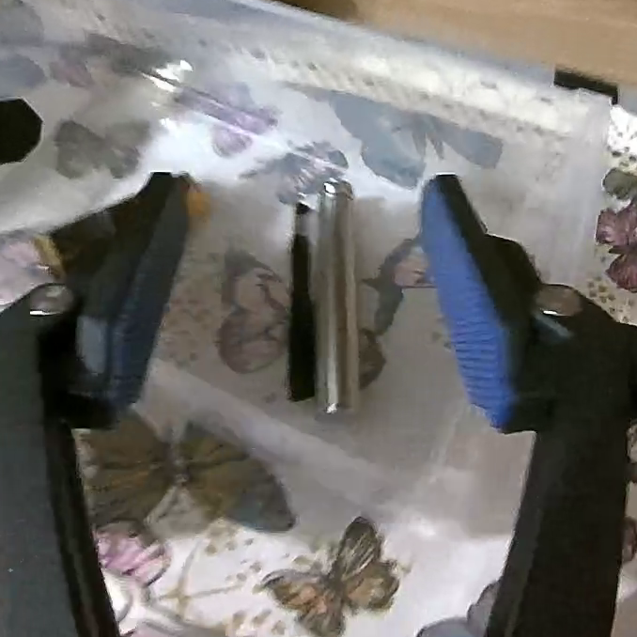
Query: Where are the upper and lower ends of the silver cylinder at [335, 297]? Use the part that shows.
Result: [331, 181] and [339, 413]
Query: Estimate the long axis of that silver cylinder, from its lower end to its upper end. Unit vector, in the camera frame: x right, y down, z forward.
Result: x=-0.01, y=-0.89, z=0.46
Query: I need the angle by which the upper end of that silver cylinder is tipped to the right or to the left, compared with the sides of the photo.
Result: Left by 2°.
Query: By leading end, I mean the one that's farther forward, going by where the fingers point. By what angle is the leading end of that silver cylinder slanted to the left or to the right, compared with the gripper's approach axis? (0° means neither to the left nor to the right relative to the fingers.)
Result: 0°.
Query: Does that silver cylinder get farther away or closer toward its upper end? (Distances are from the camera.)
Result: Farther away.
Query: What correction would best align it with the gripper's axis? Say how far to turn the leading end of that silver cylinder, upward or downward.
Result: Turn it down by 21°.
